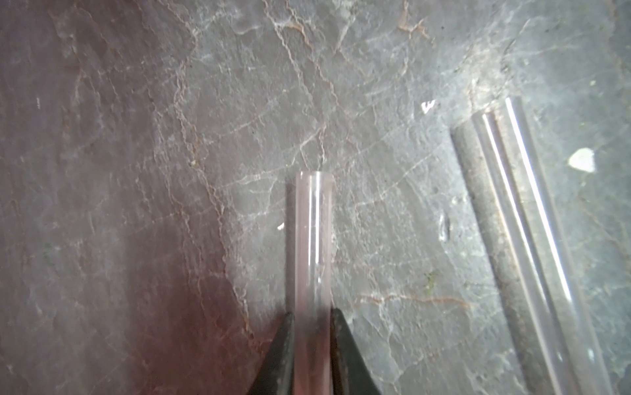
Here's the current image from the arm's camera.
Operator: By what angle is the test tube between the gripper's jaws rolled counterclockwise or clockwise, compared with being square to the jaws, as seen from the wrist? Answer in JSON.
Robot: {"direction": "CW", "degrees": 2}
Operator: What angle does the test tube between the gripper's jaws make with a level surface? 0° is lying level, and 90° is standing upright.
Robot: 2°
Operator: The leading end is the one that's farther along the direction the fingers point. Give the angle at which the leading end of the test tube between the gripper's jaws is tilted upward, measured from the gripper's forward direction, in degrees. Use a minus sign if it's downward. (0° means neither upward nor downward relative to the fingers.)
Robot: 60
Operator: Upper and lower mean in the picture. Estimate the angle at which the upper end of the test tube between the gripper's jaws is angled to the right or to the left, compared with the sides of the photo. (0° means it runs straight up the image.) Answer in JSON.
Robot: {"direction": "right", "degrees": 2}
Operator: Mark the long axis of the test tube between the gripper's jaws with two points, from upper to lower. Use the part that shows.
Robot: (315,171) and (309,394)
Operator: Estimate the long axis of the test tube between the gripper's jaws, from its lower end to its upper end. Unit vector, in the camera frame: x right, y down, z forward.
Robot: x=0.03, y=-1.00, z=0.05
